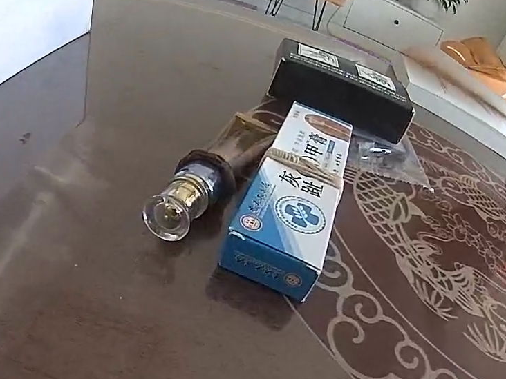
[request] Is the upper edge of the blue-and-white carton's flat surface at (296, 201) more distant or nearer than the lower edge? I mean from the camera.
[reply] more distant
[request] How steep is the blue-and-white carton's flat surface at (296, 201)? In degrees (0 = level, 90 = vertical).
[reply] 2 deg
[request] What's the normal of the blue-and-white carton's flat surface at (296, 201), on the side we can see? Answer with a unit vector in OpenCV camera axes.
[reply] (0.27, -0.76, -0.60)
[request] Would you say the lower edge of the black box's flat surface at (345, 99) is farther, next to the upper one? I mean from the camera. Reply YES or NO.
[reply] YES
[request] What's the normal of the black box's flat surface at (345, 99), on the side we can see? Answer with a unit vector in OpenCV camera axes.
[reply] (-0.09, 0.46, -0.88)
